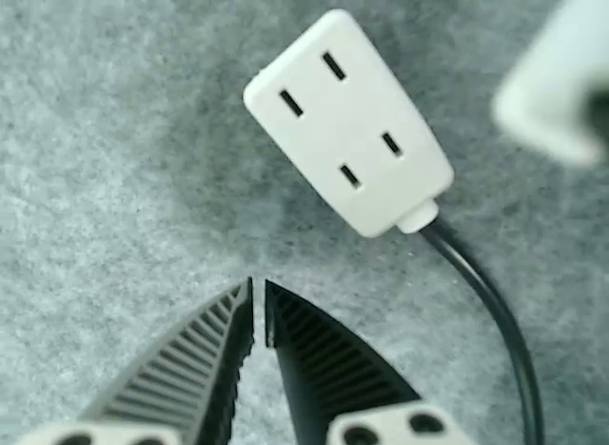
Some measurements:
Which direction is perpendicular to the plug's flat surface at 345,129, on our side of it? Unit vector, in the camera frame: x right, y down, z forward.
x=-0.09, y=0.37, z=-0.92
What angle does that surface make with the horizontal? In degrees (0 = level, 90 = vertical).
6 degrees.
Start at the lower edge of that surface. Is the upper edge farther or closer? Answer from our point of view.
Closer.
